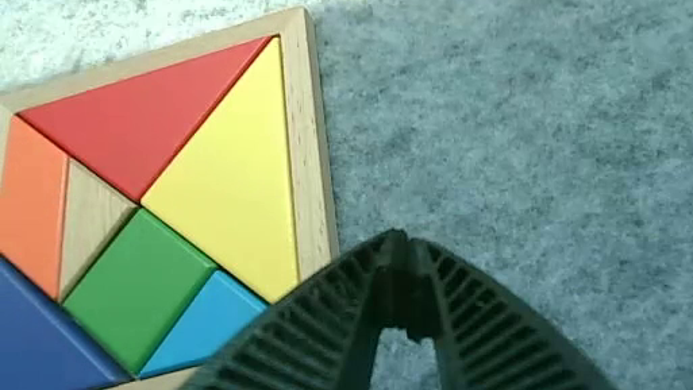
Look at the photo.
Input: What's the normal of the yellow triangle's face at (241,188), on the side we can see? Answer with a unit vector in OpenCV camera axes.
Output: x=-0.35, y=-0.33, z=-0.88
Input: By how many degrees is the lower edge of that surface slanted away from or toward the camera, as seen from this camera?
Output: 23° toward.
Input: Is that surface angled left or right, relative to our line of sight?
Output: Left.
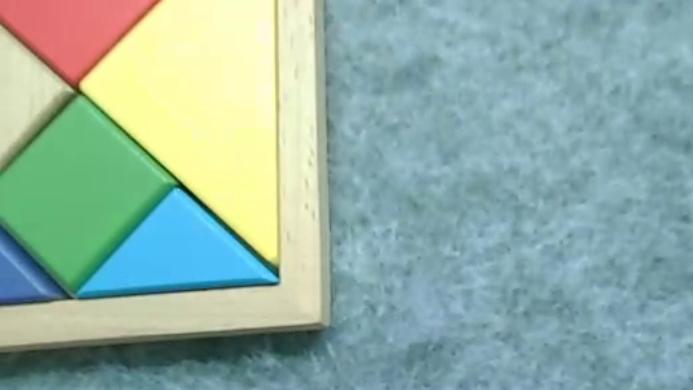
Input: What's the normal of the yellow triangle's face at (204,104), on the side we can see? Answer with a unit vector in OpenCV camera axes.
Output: x=-0.23, y=-0.34, z=-0.91
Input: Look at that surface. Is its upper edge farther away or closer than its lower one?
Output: Farther away.
